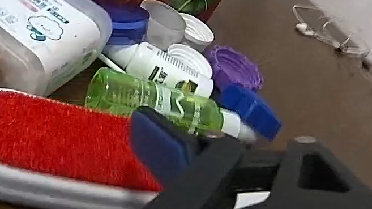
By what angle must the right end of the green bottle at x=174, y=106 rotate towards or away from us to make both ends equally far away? turn it 33° towards us
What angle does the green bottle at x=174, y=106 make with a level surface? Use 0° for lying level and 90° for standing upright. 3°
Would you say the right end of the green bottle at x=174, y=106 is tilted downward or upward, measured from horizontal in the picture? downward
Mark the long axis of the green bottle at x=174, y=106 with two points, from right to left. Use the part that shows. x=258, y=131 and x=90, y=80
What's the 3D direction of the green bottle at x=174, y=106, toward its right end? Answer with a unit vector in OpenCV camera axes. [0.80, 0.26, 0.54]
